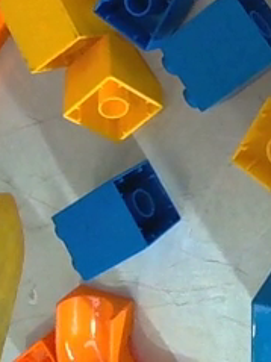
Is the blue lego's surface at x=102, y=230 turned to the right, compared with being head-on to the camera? No.
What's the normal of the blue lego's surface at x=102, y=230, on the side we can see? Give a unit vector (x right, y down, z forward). (-0.50, 0.28, -0.82)
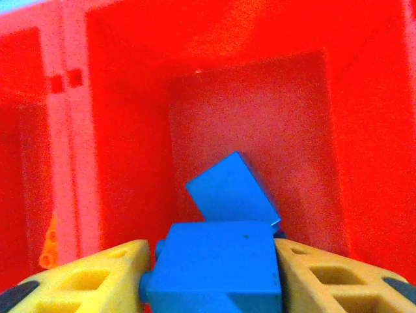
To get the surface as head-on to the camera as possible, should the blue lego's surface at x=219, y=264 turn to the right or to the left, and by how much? Turn it 7° to the right.
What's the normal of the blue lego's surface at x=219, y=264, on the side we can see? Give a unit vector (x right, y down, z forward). (-0.12, -0.90, -0.41)
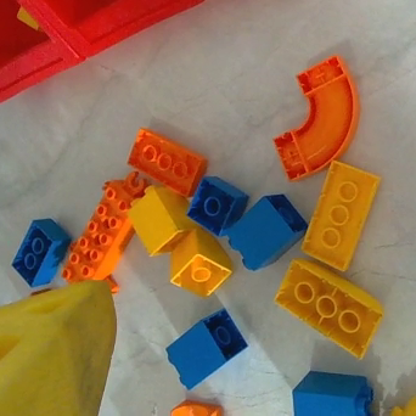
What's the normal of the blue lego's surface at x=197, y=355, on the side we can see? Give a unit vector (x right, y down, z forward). (-0.52, 0.05, -0.85)
